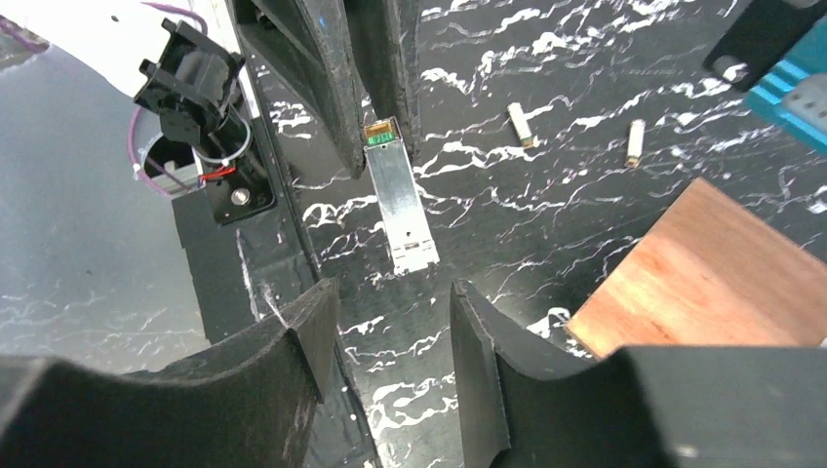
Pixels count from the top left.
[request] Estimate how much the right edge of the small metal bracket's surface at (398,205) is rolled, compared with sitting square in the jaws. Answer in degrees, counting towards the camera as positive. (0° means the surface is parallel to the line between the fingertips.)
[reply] 4
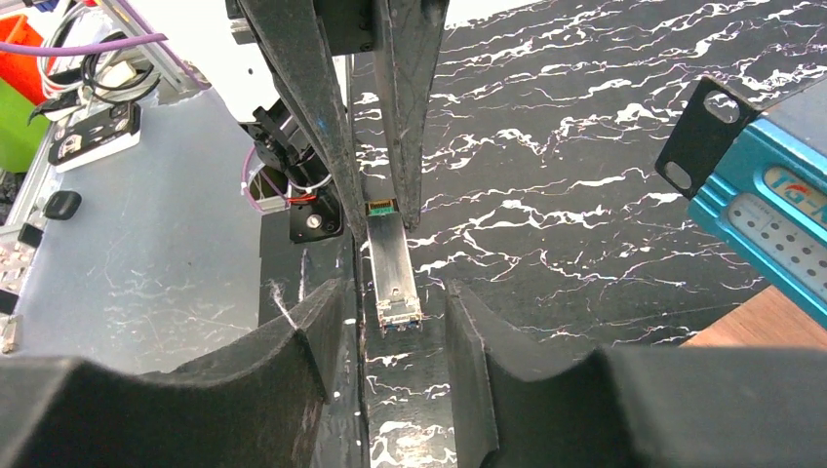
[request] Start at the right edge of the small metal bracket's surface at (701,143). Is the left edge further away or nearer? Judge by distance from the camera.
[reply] Further away.
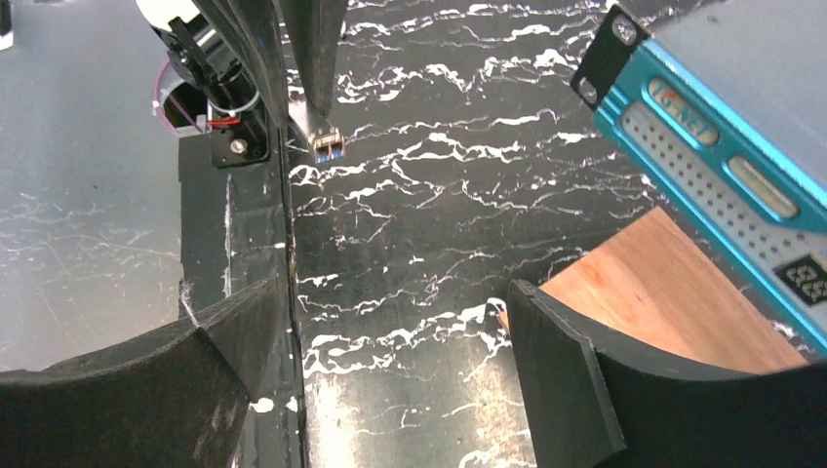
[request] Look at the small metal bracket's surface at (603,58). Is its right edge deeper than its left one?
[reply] No.
